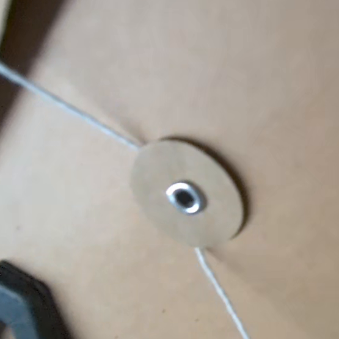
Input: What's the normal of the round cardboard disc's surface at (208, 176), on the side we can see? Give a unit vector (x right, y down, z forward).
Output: x=-0.49, y=0.51, z=-0.71
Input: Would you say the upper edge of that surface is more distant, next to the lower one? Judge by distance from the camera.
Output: no
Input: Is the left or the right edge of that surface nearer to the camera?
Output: the right edge
